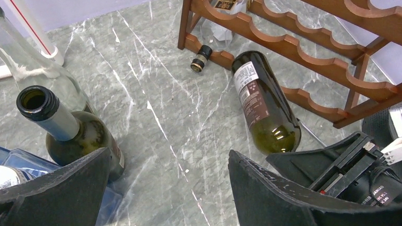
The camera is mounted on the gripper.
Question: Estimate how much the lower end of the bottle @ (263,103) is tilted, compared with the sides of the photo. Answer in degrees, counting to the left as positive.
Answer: -23

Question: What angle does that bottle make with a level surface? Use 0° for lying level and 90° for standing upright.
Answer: 13°

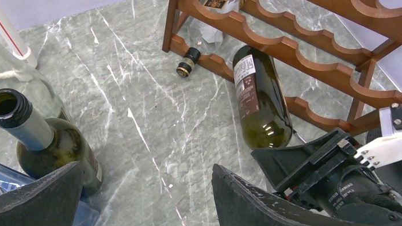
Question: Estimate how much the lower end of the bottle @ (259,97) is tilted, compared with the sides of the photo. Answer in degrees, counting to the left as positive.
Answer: -13

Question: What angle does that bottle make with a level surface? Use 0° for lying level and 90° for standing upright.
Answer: 10°

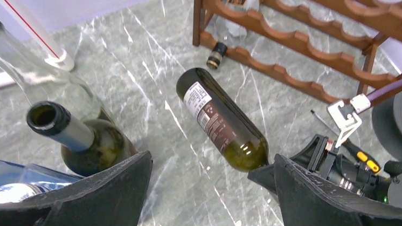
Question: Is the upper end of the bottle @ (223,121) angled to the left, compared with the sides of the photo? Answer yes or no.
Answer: Yes

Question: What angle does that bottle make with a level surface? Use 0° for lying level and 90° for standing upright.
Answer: 11°

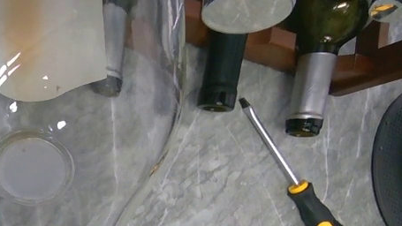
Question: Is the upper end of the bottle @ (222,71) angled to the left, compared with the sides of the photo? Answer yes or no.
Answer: No

